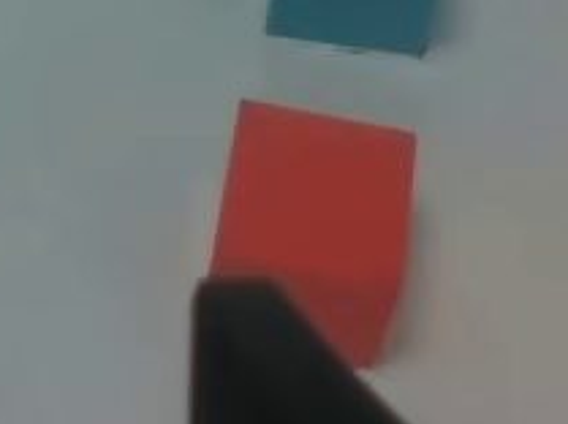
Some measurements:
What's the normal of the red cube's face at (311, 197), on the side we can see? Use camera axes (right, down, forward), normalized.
x=0.13, y=-0.48, z=-0.87
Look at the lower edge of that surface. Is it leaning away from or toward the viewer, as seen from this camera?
toward
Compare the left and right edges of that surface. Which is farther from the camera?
right
